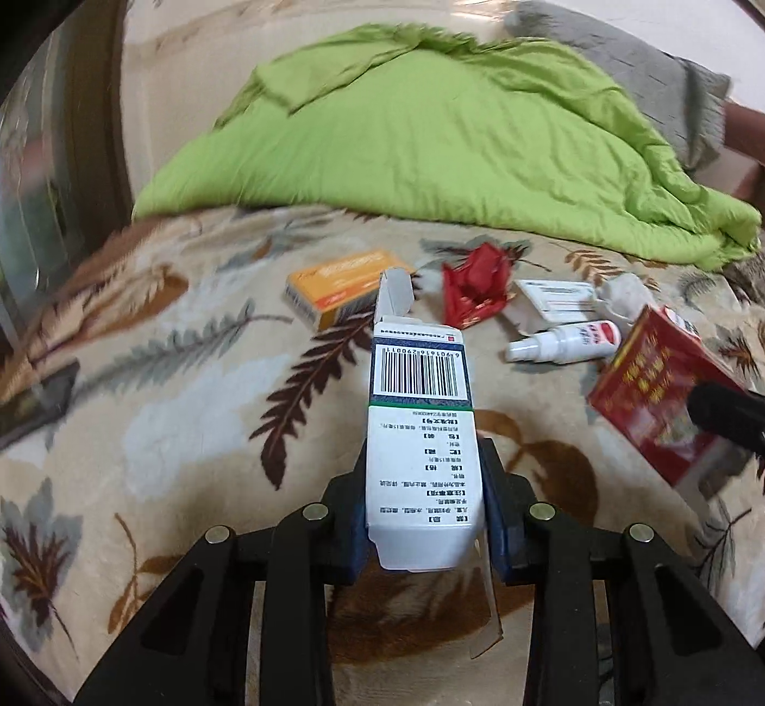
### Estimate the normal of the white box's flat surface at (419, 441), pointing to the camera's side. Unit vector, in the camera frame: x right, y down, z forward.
[0.06, -0.63, -0.77]

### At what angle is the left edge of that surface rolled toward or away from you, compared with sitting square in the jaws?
toward by 9 degrees

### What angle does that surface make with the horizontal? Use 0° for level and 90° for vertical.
9 degrees

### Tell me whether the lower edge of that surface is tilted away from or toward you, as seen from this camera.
toward

